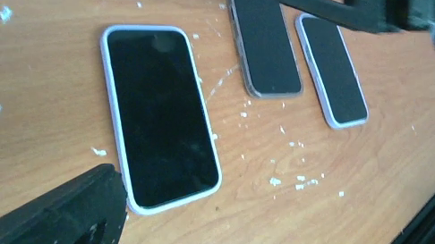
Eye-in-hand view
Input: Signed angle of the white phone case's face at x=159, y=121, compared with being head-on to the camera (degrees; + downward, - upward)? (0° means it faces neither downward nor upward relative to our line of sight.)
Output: -15
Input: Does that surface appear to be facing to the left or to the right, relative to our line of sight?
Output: to the right
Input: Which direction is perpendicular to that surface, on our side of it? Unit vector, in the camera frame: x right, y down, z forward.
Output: [0.47, -0.25, -0.85]
